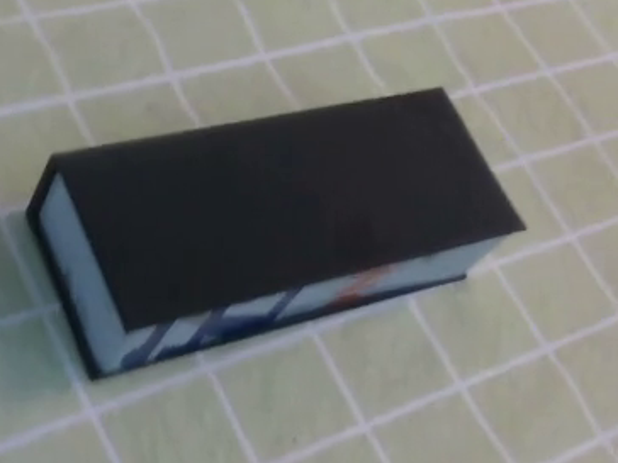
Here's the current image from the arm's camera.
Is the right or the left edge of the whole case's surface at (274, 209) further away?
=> right
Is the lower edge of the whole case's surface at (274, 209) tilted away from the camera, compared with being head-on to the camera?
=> nope
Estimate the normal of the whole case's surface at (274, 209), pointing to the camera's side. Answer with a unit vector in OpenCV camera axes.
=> x=0.44, y=-0.52, z=-0.73
